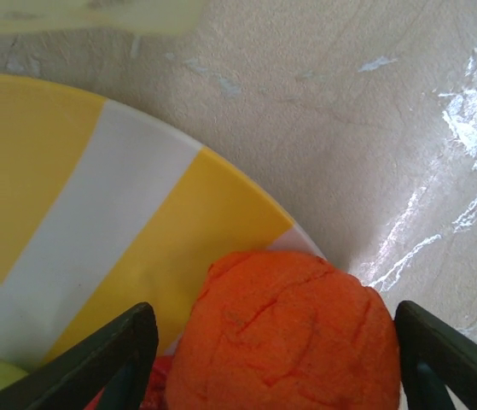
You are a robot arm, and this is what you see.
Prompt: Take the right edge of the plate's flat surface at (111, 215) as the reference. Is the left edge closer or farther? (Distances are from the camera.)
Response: Farther

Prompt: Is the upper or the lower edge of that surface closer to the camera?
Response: Upper

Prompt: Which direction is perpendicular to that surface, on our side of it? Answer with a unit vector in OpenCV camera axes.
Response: (-0.18, 0.37, -0.91)

